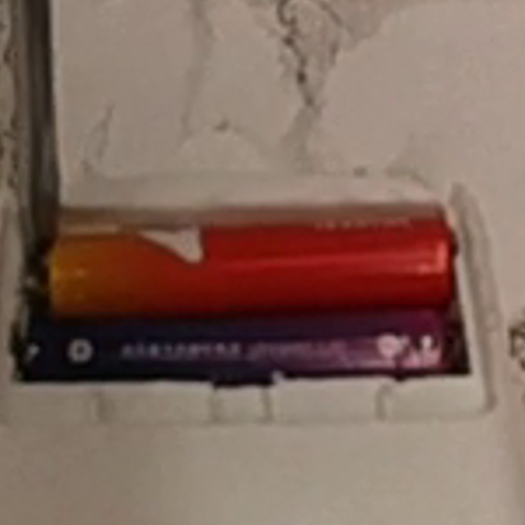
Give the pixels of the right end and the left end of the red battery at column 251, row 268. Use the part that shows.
column 454, row 258 and column 49, row 277

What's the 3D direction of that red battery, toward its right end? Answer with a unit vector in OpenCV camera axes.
(1.00, -0.05, 0.06)

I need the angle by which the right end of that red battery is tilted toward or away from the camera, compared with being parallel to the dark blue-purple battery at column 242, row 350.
1 degree away

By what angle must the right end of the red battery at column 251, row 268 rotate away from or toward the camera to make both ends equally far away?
Turn it 3 degrees toward the camera

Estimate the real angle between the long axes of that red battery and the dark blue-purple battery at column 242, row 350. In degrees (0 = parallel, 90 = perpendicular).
2 degrees

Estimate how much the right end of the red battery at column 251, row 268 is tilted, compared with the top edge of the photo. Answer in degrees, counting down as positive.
-3

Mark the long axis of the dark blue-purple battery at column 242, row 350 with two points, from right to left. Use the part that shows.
column 463, row 343 and column 22, row 354

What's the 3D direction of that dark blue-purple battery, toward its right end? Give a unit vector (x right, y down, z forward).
(1.00, -0.02, 0.05)

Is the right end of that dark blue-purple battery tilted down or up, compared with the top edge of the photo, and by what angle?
1 degree up

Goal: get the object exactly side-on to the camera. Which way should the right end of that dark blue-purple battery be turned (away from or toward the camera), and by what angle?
Turn it 2 degrees toward the camera

